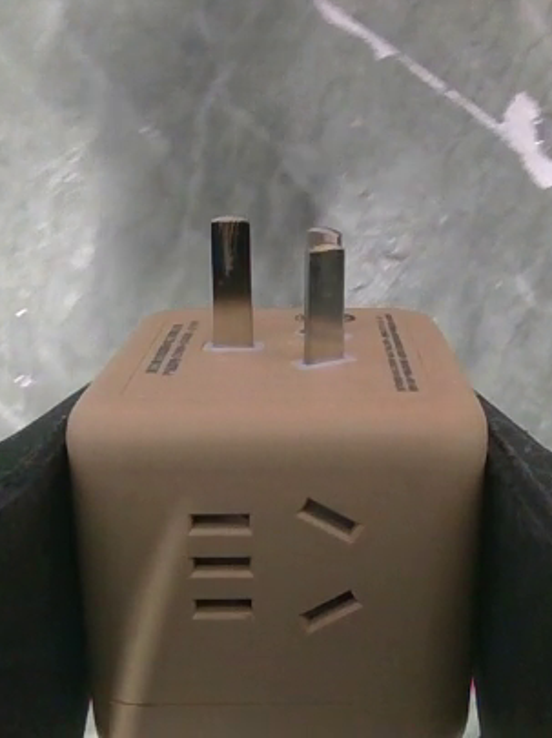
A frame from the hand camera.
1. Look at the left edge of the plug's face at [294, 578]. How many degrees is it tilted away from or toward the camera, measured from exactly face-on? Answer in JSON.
{"direction": "away", "degrees": 1}
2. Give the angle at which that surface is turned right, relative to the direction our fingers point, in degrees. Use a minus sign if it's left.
2
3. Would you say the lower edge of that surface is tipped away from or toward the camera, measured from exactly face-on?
Away
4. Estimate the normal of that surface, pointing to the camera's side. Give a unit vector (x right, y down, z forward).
(-0.03, 0.31, -0.95)
